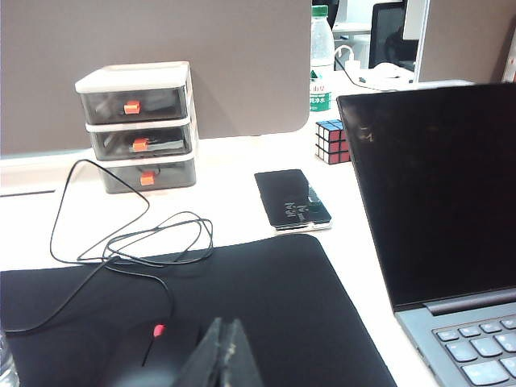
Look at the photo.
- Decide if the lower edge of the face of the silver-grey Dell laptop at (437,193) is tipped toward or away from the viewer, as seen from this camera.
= Toward.
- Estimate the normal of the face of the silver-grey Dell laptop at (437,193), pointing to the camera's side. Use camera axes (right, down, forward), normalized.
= (0.01, -0.29, -0.96)
